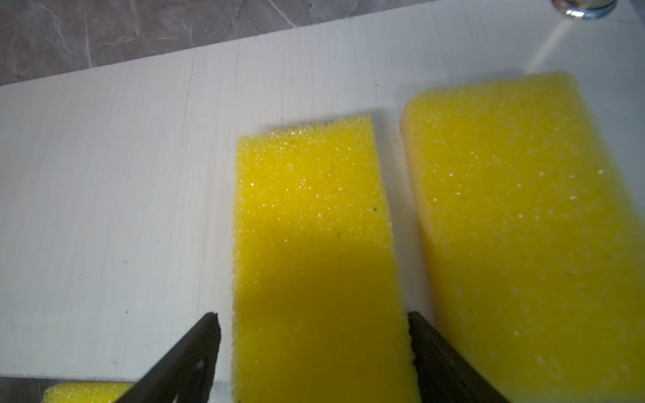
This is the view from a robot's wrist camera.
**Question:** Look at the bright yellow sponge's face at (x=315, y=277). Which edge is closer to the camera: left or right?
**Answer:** right

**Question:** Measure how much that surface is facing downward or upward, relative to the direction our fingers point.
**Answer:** 44 degrees up

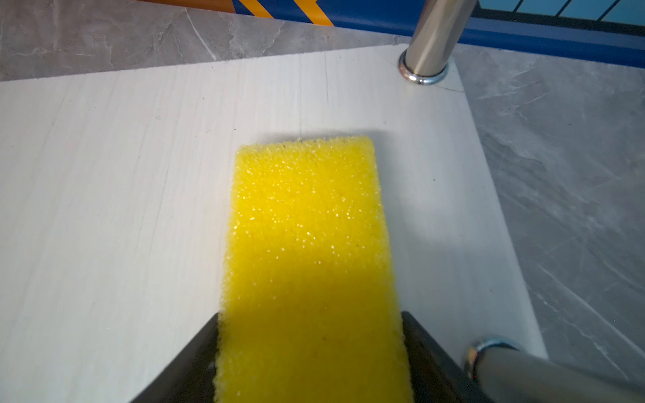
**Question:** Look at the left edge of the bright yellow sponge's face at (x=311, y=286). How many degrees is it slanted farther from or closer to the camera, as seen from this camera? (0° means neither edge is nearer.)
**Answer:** 4 degrees farther

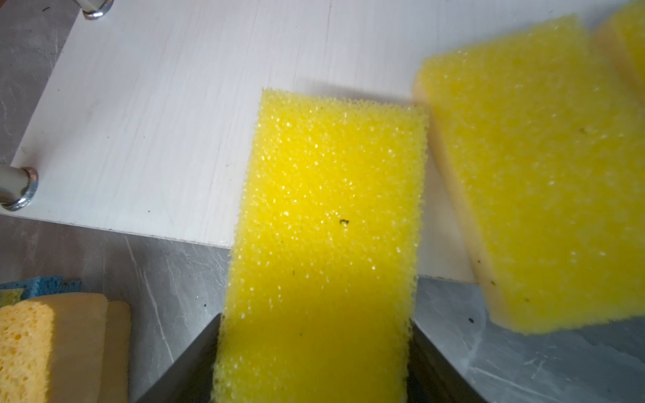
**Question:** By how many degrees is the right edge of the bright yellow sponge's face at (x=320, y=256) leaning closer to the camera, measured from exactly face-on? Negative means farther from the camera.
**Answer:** 2

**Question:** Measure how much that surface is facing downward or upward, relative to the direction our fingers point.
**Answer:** 36 degrees up

